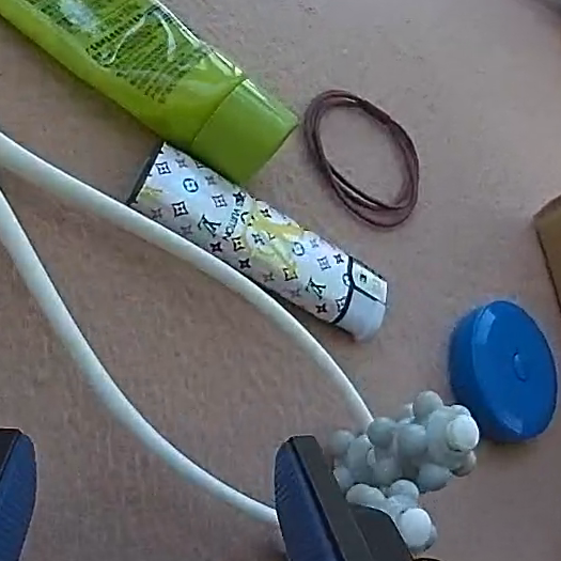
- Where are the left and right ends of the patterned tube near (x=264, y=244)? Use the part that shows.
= (x=144, y=170) and (x=383, y=320)
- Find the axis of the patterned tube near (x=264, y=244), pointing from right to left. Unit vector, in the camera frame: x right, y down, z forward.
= x=-0.81, y=-0.50, z=-0.31
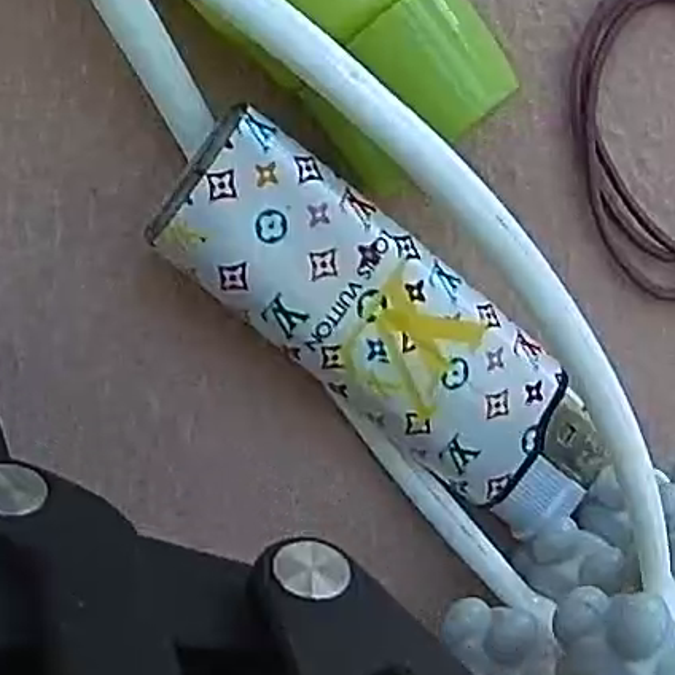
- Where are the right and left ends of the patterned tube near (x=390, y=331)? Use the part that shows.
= (x=578, y=504) and (x=191, y=161)
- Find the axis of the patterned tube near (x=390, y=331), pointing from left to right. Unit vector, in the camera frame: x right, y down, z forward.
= x=0.72, y=0.60, z=0.33
